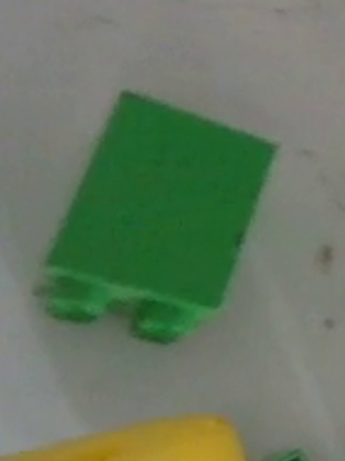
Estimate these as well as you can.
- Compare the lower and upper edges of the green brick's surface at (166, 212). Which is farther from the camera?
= Upper.
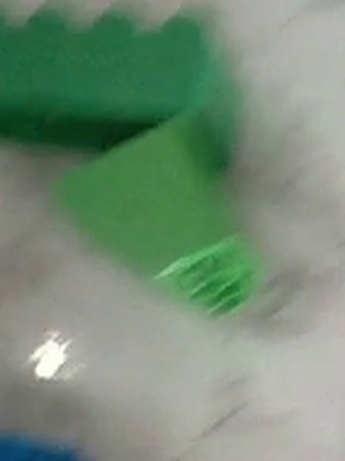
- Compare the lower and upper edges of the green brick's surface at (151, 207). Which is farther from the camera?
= Upper.
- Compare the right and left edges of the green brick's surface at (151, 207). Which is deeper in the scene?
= Left.
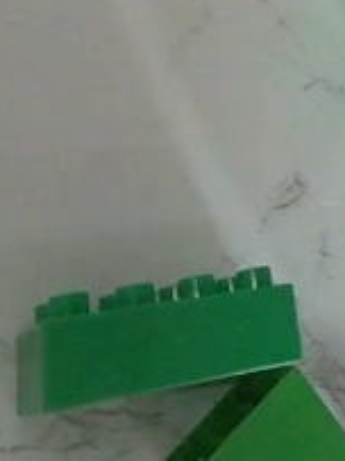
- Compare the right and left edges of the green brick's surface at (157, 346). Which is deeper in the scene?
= Right.
